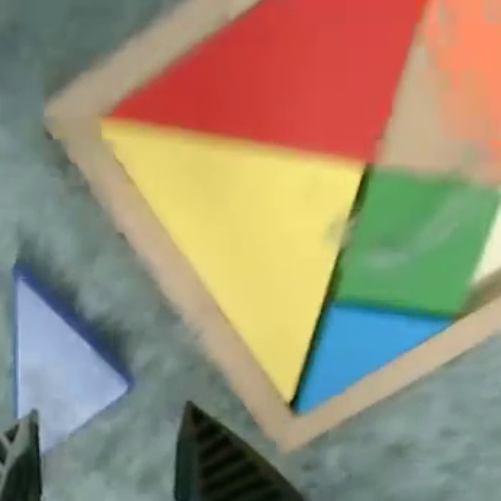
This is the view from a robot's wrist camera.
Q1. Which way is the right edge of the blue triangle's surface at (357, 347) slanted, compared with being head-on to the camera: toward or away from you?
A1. Away from me

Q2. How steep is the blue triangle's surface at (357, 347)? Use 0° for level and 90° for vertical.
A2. 1°

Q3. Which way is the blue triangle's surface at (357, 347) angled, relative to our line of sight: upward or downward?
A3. Downward

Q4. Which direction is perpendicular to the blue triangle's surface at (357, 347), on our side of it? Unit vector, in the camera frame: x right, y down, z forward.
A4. x=0.22, y=0.22, z=-0.95

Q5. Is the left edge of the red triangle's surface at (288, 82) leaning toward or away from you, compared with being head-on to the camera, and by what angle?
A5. Toward me by 15°

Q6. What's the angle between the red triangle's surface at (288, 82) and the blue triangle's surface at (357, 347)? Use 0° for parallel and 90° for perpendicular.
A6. 1°

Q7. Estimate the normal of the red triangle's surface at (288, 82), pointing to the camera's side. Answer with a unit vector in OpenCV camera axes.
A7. x=0.21, y=0.22, z=-0.95

